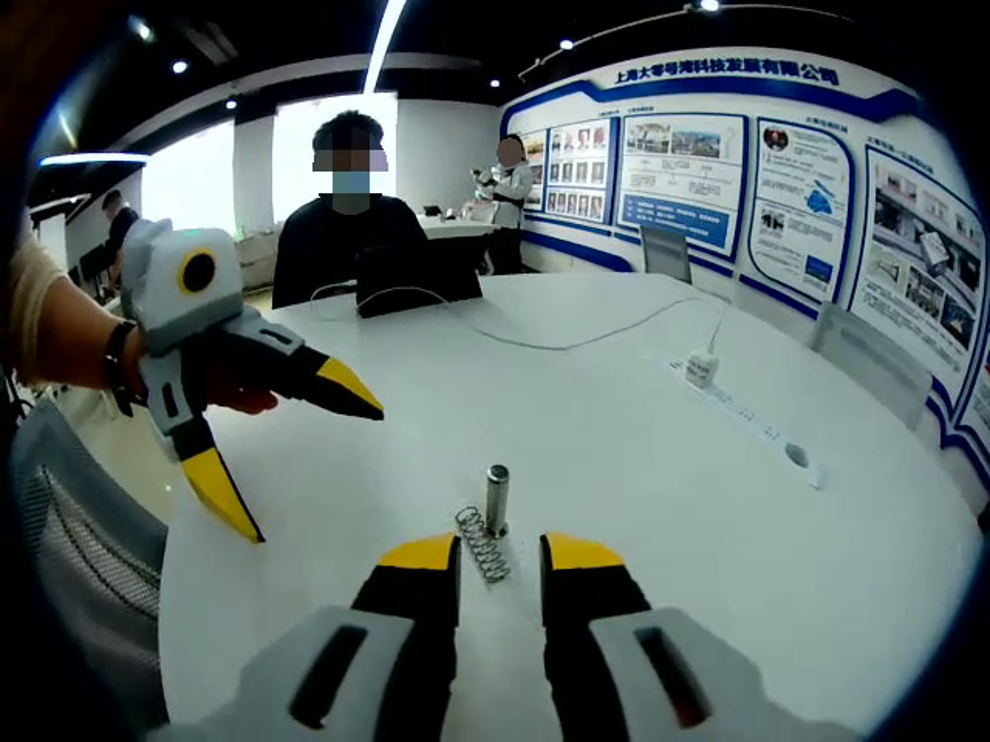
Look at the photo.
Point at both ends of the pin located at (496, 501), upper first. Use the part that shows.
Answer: (498, 464) and (494, 538)
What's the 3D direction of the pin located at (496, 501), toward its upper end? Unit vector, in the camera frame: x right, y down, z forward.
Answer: [0.04, -0.87, -0.50]
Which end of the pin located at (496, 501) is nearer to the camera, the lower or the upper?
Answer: the upper end
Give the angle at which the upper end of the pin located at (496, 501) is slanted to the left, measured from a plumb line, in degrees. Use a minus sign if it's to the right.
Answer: 0
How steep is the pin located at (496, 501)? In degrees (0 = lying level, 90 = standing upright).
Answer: 89 deg
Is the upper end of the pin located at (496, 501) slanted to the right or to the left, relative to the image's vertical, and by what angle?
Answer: to the right by 4 deg
